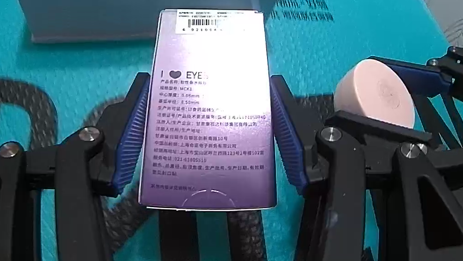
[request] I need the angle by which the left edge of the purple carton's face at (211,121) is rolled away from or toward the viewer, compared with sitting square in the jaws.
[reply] 1° toward the viewer
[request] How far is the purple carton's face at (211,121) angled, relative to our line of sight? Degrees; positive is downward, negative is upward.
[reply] -13
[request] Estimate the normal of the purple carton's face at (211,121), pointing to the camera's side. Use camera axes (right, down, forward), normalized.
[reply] [0.11, -0.19, -0.97]
